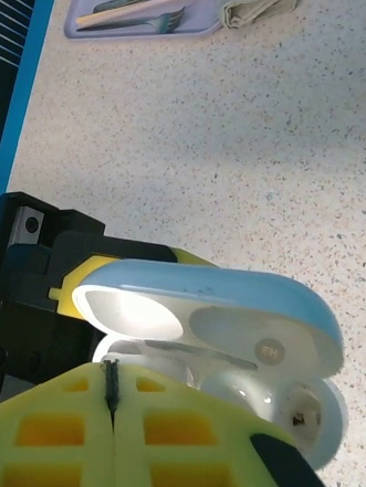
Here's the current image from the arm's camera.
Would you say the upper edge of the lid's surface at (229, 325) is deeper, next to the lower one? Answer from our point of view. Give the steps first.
Normal (right, down, forward): [-0.37, 0.68, -0.63]
Result: No
